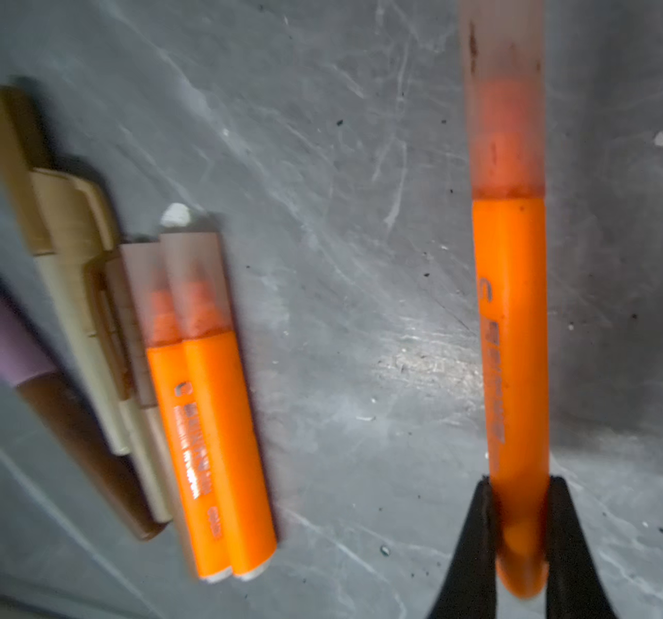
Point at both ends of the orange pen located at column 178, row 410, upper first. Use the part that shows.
column 138, row 243 and column 219, row 580
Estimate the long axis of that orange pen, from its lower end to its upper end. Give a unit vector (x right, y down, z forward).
[-0.15, -0.98, -0.13]
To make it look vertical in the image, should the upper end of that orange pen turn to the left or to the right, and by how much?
turn it to the right by 13°
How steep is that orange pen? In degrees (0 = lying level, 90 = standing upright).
1°
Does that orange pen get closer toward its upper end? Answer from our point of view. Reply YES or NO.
YES
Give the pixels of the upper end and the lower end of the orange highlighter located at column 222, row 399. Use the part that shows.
column 185, row 232 and column 261, row 573
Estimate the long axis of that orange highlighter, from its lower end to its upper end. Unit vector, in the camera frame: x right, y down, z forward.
[-0.15, -0.98, -0.17]
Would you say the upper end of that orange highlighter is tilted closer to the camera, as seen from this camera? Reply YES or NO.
YES
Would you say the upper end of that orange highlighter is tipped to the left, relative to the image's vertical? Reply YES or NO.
YES
